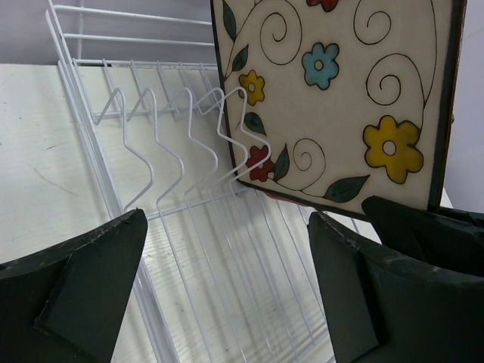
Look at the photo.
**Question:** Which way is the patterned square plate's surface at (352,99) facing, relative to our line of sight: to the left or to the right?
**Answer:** Left

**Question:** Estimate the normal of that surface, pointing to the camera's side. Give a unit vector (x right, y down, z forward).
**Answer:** x=-0.70, y=0.31, z=-0.64

